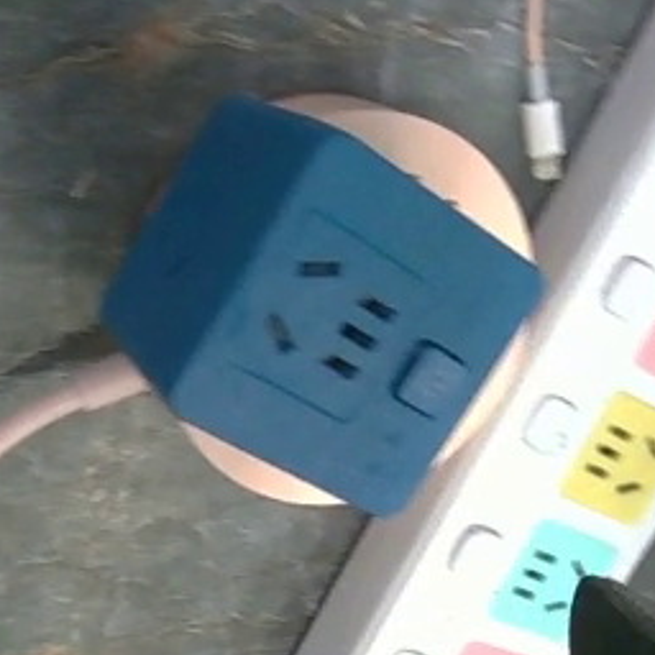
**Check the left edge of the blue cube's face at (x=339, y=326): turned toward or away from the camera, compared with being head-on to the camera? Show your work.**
Normal (right, down, forward): x=0.40, y=0.27, z=-0.87
Result: toward the camera

